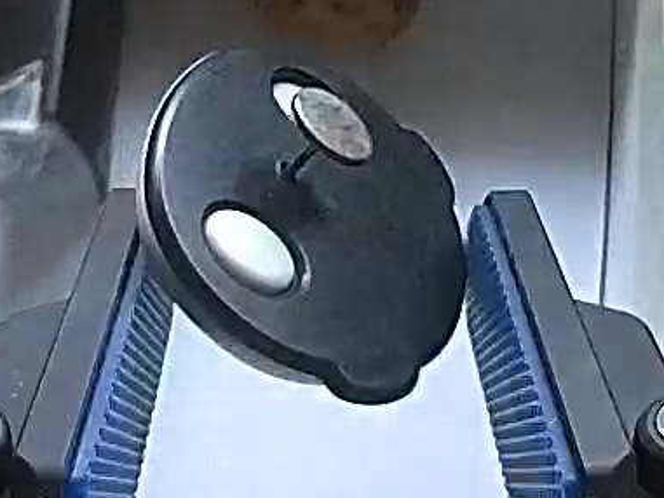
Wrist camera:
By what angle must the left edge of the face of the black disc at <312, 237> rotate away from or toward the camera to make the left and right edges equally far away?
turn it 28 degrees away from the camera
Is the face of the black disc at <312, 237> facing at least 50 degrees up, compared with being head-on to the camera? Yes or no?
no
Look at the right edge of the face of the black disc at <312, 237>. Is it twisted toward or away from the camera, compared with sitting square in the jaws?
away from the camera
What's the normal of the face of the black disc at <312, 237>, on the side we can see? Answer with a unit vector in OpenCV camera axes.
[0.44, -0.44, -0.79]
